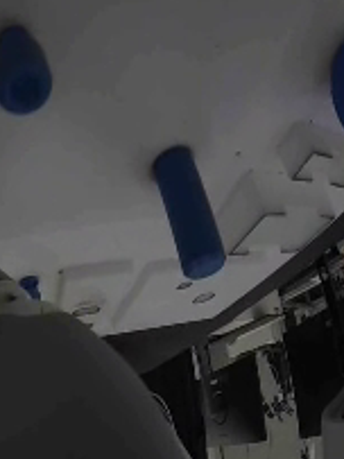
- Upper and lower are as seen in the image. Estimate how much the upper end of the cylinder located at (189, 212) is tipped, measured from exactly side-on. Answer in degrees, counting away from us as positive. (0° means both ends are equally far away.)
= 22
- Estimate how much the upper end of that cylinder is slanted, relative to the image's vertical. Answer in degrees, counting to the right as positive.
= -18
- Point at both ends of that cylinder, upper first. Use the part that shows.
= (167, 149) and (208, 276)
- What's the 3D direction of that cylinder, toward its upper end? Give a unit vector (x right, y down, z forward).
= [-0.32, -0.88, 0.35]
